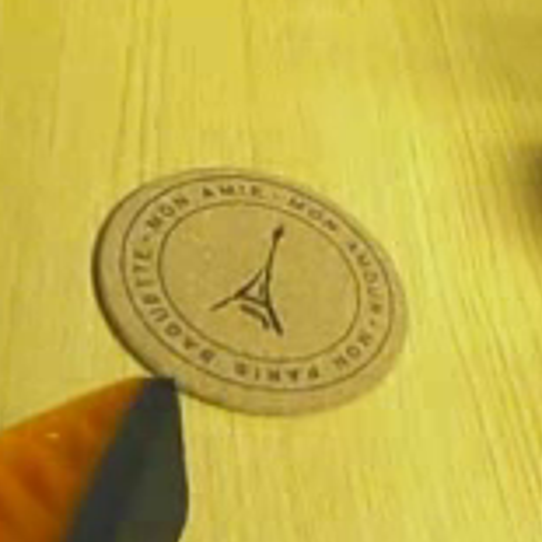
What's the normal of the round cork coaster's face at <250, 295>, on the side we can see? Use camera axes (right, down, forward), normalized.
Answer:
(0.31, -0.52, -0.80)
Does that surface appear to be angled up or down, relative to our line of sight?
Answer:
Up.
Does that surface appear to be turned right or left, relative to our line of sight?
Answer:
Right.
